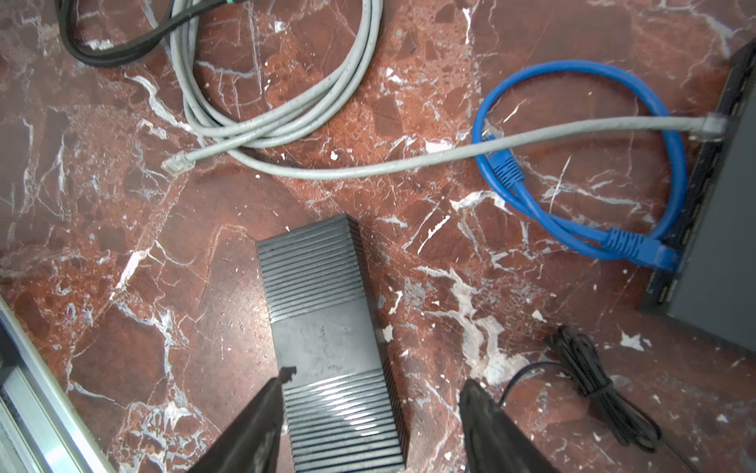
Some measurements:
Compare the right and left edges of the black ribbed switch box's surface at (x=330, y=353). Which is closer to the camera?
Right

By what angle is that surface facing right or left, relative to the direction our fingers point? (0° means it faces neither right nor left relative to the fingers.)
14° left

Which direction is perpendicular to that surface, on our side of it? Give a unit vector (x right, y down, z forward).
x=-0.15, y=-0.14, z=-0.98

